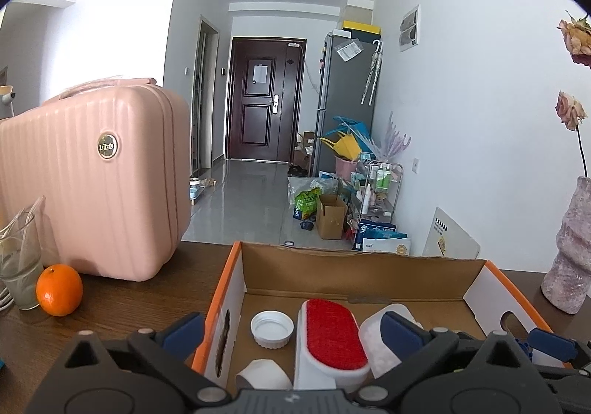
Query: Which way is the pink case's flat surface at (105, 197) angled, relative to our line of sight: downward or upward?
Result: Down.
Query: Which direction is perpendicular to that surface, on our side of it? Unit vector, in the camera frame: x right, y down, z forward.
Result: x=0.06, y=0.38, z=-0.92
